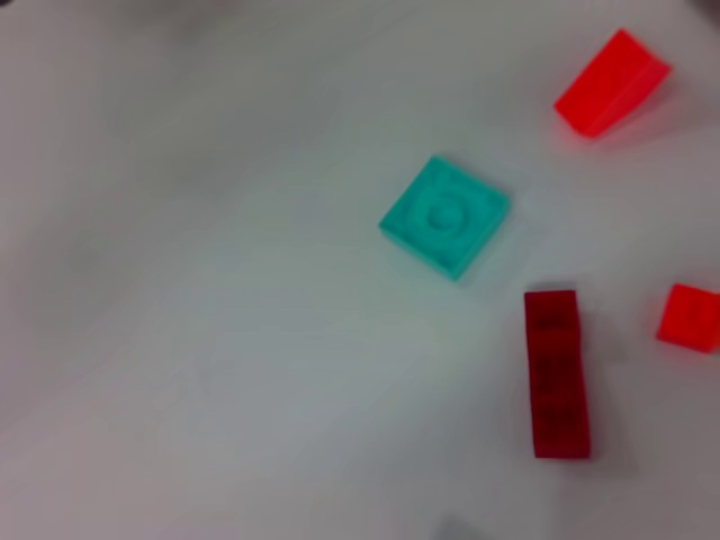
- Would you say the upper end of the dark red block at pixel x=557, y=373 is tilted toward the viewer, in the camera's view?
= no
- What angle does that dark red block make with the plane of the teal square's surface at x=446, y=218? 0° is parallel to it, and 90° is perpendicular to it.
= 1 deg
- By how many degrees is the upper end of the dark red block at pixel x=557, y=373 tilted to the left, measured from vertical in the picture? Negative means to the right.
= 4
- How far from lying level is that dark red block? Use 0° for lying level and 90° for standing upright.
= 0 deg
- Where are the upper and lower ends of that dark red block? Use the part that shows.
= x=552, y=290 and x=563, y=459
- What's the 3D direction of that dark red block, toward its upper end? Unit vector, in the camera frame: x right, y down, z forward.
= (0.03, -0.95, 0.32)
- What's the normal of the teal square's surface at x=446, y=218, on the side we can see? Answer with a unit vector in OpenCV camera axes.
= (-0.22, -0.31, -0.93)
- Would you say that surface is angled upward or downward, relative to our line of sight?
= up
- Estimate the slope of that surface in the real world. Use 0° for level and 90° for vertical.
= 2 deg
